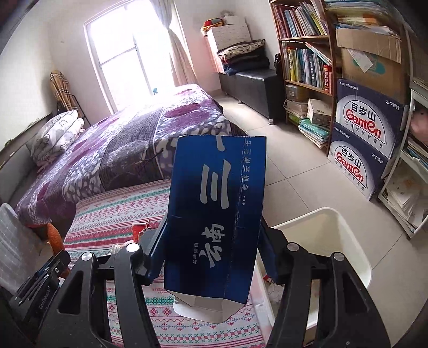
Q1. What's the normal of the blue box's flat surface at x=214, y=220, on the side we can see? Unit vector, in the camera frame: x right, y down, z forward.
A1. [-0.12, -0.19, -0.98]

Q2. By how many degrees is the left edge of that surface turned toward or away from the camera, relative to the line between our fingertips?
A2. 7° away

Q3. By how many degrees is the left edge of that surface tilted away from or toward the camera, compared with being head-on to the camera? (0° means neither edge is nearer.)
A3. 6° away

